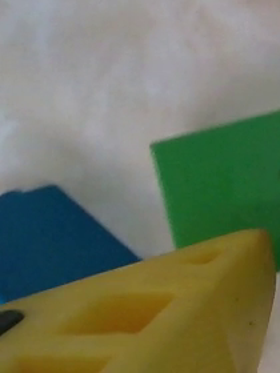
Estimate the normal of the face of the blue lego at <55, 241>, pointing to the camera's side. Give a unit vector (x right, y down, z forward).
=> (0.41, -0.77, -0.49)
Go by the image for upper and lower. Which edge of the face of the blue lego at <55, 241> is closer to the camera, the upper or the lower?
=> lower
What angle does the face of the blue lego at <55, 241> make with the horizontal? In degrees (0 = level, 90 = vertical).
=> 83 degrees
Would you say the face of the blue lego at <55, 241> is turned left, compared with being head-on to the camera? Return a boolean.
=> false
